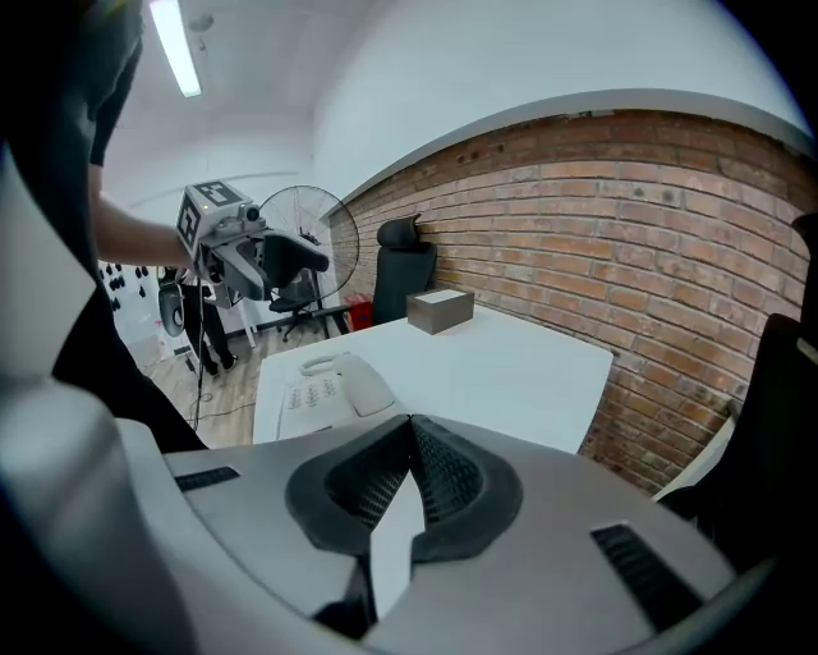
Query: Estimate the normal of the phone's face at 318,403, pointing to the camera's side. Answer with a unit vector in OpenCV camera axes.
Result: x=-0.17, y=-0.96, z=-0.23
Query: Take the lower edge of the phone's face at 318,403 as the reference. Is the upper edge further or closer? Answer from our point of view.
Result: further
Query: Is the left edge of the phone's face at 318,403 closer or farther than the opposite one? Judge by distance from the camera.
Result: farther
